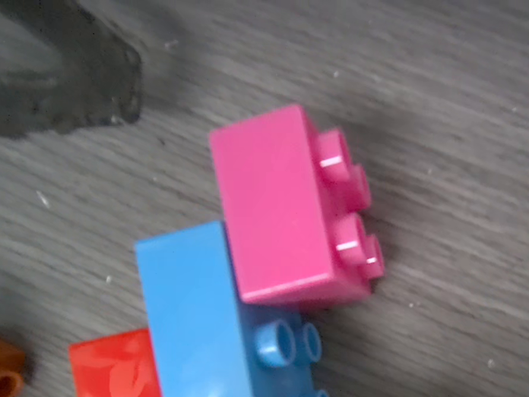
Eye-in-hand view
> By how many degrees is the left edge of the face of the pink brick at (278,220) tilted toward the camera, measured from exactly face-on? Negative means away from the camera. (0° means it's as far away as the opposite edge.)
-29
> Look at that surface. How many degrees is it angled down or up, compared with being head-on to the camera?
20° up
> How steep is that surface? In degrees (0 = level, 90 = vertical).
4°
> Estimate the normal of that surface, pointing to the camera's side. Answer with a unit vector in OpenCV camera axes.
[-0.49, -0.34, -0.80]
